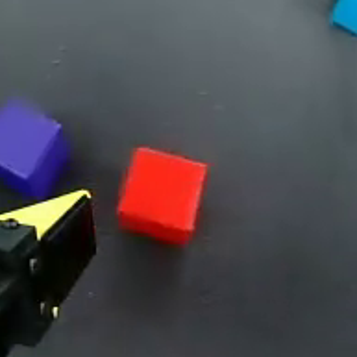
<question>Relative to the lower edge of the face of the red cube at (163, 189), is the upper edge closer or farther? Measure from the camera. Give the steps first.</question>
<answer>Normal (right, down, forward): x=0.09, y=-0.32, z=-0.94
Result: farther</answer>
